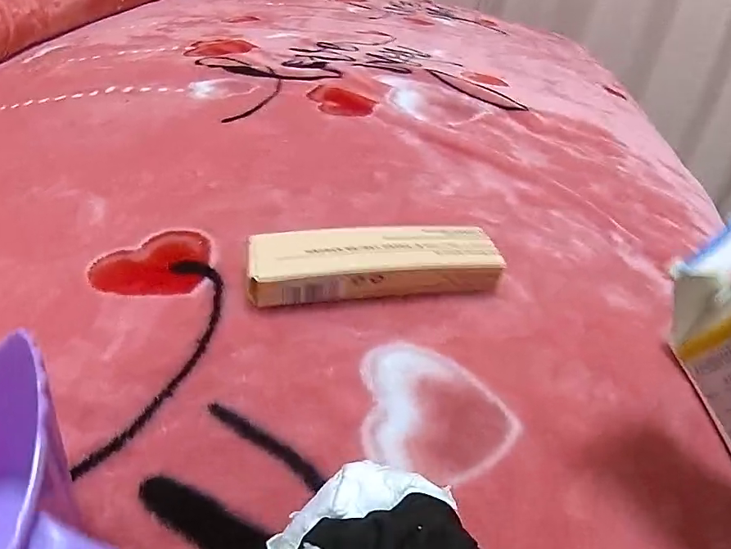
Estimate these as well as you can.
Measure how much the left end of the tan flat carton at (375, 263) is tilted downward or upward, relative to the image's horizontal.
5 deg down
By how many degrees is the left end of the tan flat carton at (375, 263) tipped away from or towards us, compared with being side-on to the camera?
18 deg towards
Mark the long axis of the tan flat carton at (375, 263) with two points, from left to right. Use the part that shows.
(245, 278) and (505, 256)
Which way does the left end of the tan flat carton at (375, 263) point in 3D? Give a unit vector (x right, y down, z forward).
x=-0.96, y=0.09, z=-0.26
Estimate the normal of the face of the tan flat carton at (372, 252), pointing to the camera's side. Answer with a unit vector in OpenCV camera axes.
x=0.10, y=-0.76, z=-0.64
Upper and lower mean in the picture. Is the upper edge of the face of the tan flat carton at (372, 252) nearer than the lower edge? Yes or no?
no
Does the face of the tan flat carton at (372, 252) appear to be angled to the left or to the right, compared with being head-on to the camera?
right
